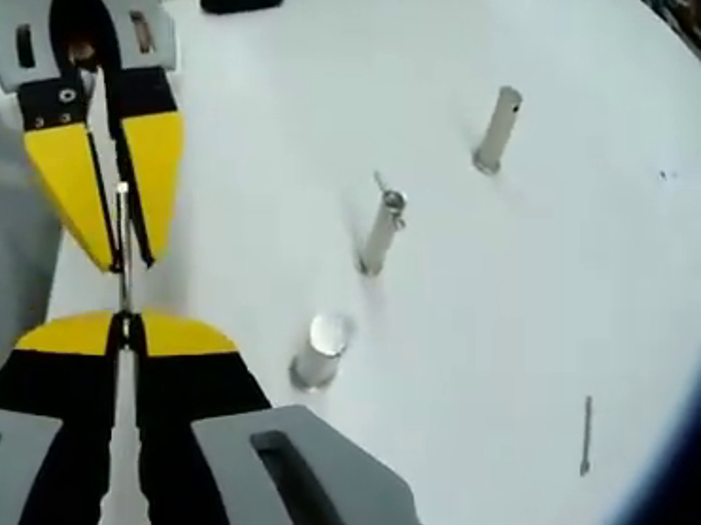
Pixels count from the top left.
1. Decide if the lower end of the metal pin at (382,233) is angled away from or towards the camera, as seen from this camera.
away
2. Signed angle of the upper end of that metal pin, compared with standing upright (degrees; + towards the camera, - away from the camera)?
0
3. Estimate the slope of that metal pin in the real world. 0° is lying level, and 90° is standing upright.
89°
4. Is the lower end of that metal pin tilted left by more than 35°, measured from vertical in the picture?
nope
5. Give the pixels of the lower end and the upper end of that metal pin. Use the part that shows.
(365,274) and (398,191)
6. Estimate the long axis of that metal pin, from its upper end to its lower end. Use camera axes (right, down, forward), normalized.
(-0.18, 0.49, 0.85)
